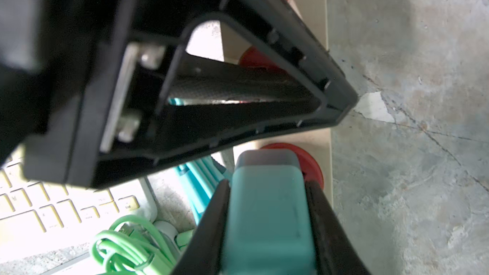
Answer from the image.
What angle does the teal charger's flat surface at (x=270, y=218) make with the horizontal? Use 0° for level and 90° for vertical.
78 deg
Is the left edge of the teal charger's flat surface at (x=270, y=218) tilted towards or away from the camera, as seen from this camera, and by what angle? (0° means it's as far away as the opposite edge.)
2 deg away
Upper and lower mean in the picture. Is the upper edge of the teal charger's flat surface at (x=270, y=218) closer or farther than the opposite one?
farther
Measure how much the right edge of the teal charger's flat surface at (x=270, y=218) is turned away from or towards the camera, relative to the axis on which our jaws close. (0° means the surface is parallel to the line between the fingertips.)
3 deg towards
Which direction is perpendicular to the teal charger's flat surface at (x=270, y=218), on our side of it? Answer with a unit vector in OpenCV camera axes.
x=-0.08, y=-0.77, z=-0.63
